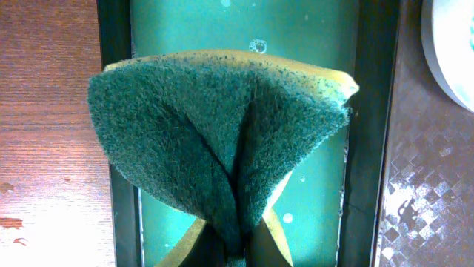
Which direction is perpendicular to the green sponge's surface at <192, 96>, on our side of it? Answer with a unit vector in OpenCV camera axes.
x=-0.03, y=0.27, z=-0.96

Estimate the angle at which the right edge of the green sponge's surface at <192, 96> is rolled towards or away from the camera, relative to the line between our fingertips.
1 degree towards.

